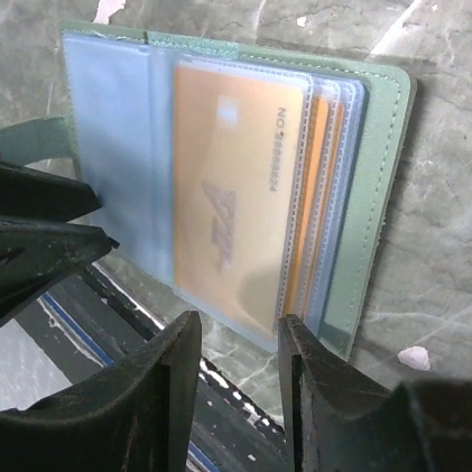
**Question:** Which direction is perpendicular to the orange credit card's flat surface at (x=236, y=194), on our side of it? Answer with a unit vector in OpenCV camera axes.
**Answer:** [-0.66, 0.28, -0.70]

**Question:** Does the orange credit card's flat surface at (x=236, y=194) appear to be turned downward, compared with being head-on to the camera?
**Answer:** yes

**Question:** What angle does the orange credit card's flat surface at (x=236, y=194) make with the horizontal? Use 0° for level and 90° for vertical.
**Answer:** 2°

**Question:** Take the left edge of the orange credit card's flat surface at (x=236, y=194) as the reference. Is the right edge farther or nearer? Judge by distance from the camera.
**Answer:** nearer

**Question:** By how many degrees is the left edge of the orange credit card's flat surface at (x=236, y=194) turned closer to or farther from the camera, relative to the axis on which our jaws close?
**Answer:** farther by 39°

